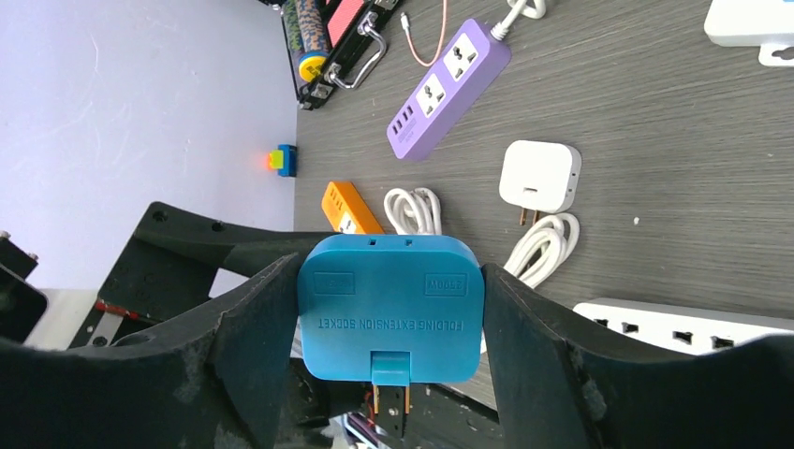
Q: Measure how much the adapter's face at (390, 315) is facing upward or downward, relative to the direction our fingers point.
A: 35 degrees upward.
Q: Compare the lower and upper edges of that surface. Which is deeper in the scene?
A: The lower edge.
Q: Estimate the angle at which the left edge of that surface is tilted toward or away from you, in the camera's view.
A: 7 degrees away from me.
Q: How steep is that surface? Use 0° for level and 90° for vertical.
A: 48 degrees.
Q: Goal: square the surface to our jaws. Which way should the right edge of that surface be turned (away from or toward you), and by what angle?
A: Turn it 5 degrees away from me.
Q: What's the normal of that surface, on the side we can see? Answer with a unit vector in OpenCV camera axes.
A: (-0.09, 0.27, -0.96)
